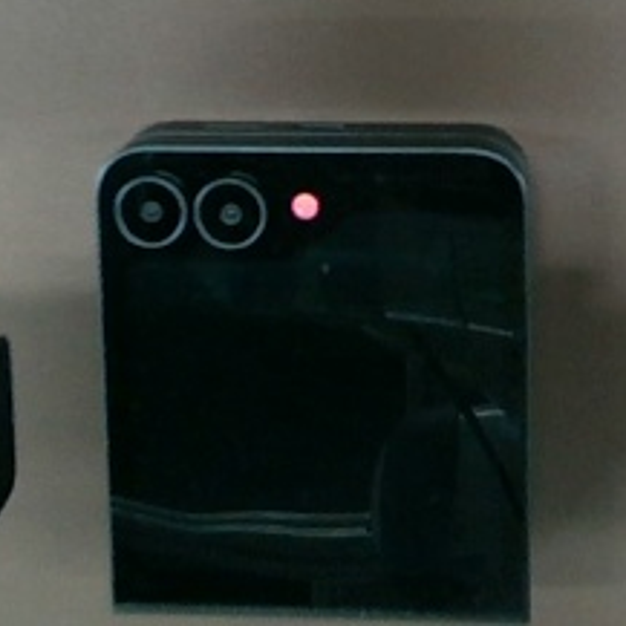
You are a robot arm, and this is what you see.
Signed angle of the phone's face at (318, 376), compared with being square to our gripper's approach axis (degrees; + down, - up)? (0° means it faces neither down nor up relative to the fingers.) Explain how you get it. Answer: Normal (right, down, forward): x=-0.18, y=0.40, z=-0.90
Fingers: x=0.09, y=-0.39, z=0.92
Result: 0
